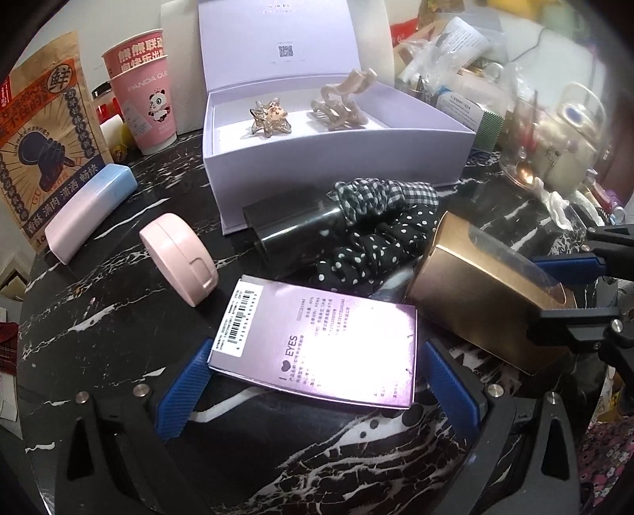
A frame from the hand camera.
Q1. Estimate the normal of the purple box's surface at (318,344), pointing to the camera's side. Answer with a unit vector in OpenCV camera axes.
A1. (0.02, -0.62, -0.78)

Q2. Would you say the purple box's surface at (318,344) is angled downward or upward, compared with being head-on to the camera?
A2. Up.

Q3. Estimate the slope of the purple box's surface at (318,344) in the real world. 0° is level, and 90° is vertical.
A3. 1°.

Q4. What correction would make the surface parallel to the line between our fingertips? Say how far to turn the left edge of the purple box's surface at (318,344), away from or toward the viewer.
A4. 0°.

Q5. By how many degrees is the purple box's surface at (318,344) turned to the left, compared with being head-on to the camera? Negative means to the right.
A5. -1

